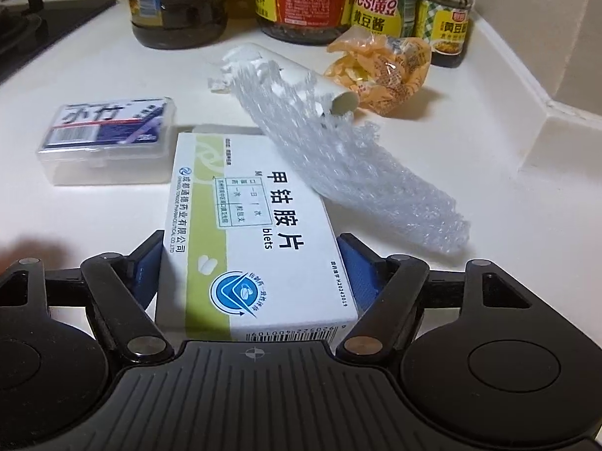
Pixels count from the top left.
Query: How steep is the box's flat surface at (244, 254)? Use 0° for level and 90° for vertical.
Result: 7 degrees
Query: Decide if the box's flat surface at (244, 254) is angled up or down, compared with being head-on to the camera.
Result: Up
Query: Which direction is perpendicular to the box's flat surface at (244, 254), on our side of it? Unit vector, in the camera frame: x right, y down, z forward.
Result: [0.15, -0.71, -0.69]
